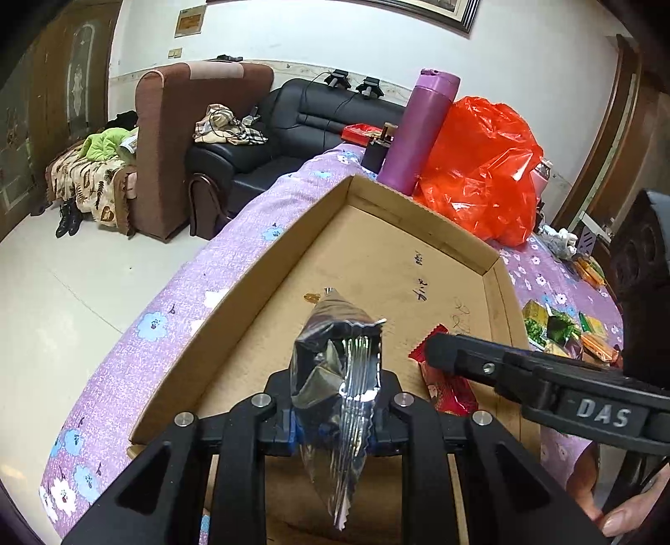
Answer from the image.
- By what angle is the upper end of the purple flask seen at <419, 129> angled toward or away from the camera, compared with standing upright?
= 10° away
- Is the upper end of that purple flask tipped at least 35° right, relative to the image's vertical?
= no
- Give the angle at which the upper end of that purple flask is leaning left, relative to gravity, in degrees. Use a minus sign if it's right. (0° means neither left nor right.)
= -1
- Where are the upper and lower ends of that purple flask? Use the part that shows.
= <444, 70> and <393, 188>
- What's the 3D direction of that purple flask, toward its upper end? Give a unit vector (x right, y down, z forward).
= (0.32, -0.78, -0.53)
